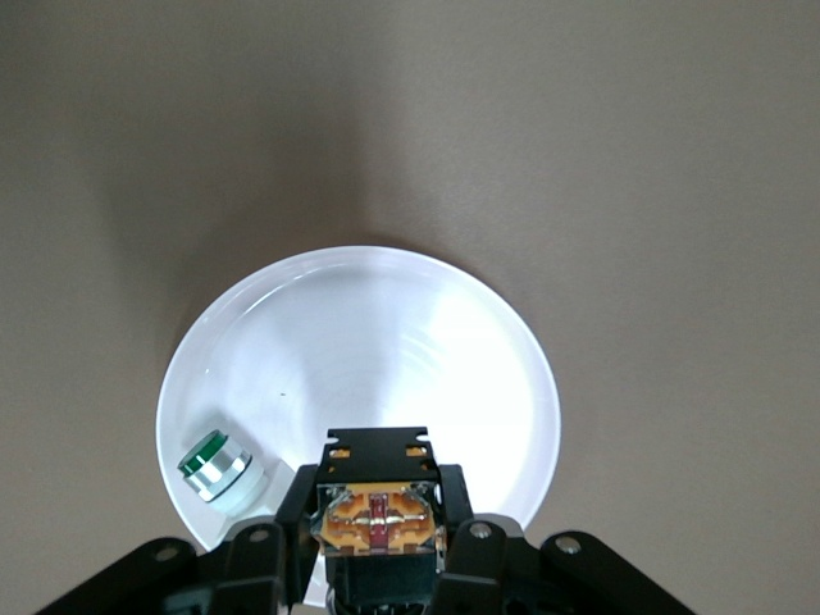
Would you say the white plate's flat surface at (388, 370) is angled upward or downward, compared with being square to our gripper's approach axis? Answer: downward
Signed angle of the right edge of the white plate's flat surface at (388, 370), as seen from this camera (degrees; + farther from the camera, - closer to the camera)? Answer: 0
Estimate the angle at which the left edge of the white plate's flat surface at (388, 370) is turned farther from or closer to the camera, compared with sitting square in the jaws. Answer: closer to the camera by 2°
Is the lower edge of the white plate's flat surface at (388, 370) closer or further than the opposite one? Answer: further
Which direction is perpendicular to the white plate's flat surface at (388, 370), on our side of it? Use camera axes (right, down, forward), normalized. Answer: [0.04, 0.27, -0.96]
